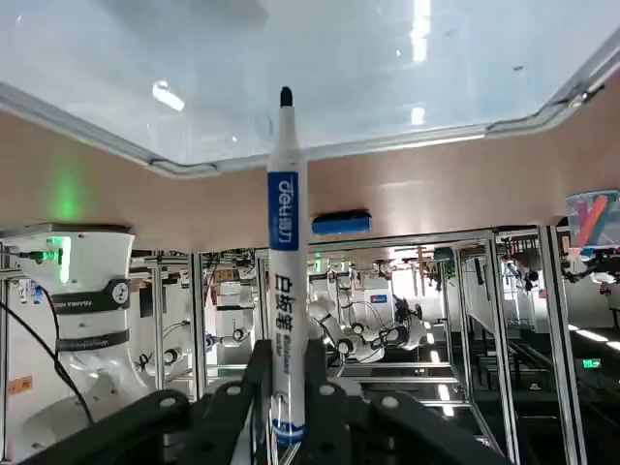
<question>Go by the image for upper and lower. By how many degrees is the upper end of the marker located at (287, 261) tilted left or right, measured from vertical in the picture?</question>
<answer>0°</answer>
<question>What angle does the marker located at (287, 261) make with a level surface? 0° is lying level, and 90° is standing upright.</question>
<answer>77°</answer>
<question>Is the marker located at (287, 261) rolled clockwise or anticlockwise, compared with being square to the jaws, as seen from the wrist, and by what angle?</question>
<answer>Clockwise by 1°</answer>
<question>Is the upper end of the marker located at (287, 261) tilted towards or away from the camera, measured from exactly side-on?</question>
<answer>Towards the camera</answer>
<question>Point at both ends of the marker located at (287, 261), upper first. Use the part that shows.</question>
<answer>(288, 87) and (288, 444)</answer>
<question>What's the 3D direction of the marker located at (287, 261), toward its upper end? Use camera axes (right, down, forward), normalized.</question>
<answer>[0.01, -0.99, -0.12]</answer>
